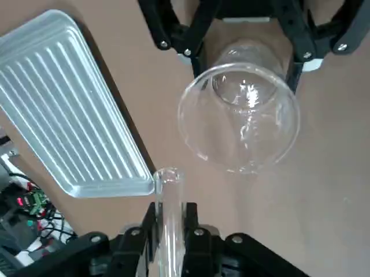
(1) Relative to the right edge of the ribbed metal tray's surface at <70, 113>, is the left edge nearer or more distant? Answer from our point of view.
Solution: More distant
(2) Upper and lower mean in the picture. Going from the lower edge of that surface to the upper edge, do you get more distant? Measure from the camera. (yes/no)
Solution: No
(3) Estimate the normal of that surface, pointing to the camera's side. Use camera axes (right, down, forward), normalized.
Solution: (-0.29, 0.51, -0.81)
